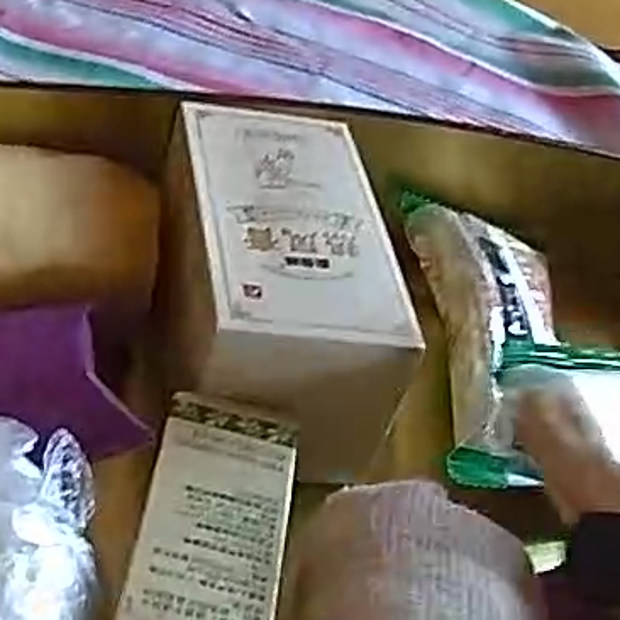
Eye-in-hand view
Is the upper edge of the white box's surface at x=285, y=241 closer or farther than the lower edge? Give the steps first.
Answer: Normal (right, down, forward): [0.27, -0.72, -0.64]
Result: Farther
